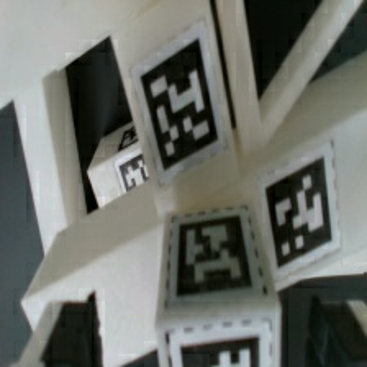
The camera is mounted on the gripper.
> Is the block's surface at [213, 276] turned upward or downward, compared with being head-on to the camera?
upward
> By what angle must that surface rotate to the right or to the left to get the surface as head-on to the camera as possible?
turn it to the right by 6°
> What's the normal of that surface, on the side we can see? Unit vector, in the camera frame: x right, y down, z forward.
x=-0.12, y=-0.90, z=-0.41
